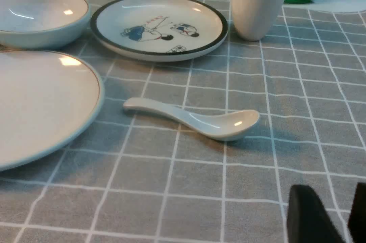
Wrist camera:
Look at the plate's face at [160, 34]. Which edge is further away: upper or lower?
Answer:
the upper edge
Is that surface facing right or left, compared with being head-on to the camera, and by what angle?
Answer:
3° left
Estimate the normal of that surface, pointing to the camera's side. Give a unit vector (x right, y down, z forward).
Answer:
(0.01, -0.70, -0.71)
